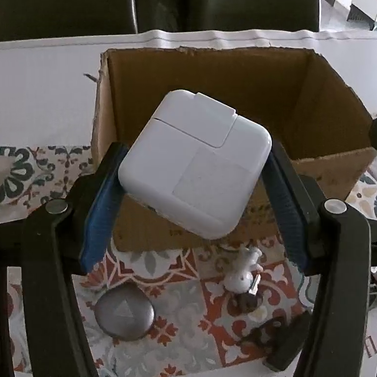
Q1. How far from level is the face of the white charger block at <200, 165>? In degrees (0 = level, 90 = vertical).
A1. 23°.

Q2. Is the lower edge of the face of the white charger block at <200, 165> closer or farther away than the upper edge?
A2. Closer.

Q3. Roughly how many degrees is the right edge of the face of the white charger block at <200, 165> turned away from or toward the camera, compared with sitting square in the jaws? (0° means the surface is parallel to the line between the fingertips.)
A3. 2° away from the camera.

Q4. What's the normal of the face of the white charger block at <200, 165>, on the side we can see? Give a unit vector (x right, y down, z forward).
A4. x=0.03, y=-0.15, z=-0.99

